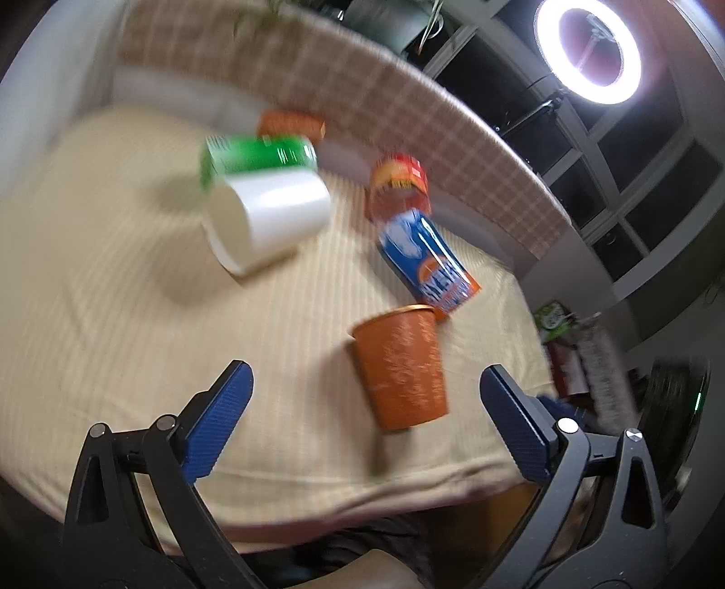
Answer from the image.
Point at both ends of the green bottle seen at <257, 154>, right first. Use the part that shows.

<316, 150> and <198, 162>

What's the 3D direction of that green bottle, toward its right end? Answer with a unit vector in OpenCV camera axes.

[0.72, -0.33, 0.62]

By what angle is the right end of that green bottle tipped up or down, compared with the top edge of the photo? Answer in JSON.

{"direction": "up", "degrees": 6}

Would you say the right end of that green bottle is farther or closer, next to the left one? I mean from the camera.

Farther.

